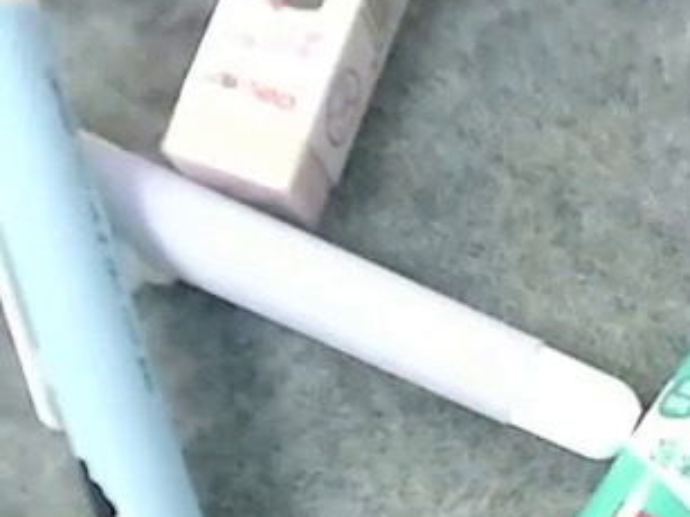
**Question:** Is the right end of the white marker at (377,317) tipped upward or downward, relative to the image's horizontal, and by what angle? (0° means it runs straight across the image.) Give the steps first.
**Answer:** Ends: right (632,431); left (66,178)
Result: 24 degrees downward.

